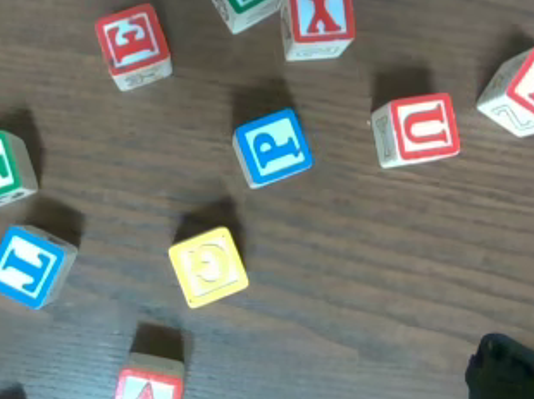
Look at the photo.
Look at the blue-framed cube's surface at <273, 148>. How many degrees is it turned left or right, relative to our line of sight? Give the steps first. Normal (right, down, forward): (0.11, -0.03, -0.99)
Result: 7 deg right
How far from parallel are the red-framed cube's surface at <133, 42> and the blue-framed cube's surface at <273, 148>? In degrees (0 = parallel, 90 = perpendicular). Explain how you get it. Normal (right, down, forward): (0.09, -0.03, -1.00)
Other normal: (0.11, -0.03, -0.99)
Result: 1 deg
